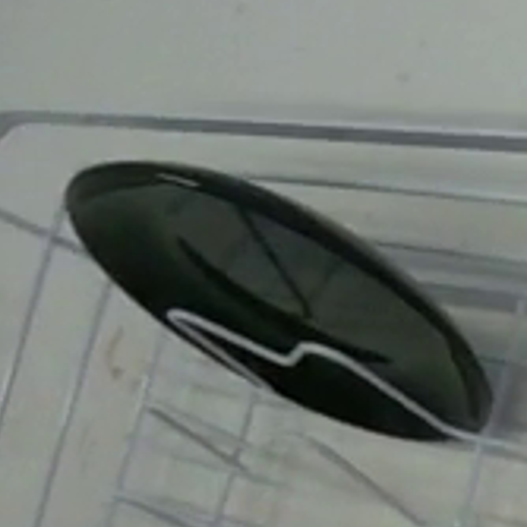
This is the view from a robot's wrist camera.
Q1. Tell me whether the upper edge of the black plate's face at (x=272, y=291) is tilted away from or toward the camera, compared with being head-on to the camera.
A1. Toward the camera

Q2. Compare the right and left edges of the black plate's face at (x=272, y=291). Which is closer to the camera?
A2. The right edge

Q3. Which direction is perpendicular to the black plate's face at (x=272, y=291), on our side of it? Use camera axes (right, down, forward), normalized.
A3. x=-0.47, y=0.77, z=-0.44

